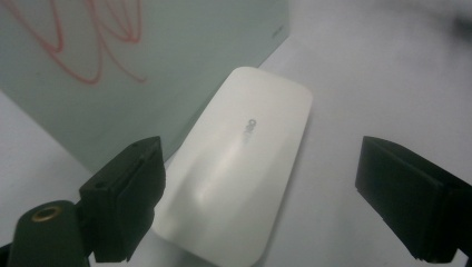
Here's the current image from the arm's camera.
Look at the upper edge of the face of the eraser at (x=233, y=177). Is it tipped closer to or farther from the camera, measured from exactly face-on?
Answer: Farther.
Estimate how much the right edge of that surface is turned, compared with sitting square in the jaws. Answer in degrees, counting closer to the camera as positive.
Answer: -4
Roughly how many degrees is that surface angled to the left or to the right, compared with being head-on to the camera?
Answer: Right by 4 degrees.
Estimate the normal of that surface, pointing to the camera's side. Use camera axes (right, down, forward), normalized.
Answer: (0.08, -0.49, -0.87)
